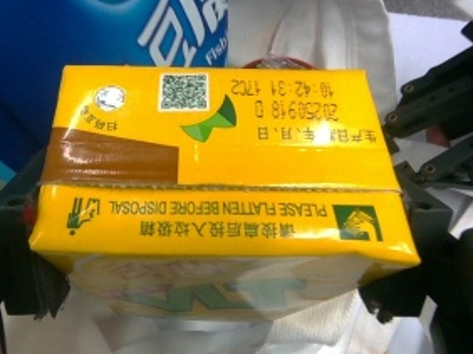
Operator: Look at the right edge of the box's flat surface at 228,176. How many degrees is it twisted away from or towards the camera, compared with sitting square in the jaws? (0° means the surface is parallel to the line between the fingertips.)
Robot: towards by 1 deg
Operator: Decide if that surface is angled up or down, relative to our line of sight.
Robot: up
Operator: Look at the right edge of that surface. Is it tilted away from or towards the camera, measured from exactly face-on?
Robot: away
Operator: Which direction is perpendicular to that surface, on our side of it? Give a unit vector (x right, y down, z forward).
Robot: x=0.16, y=-0.38, z=-0.91
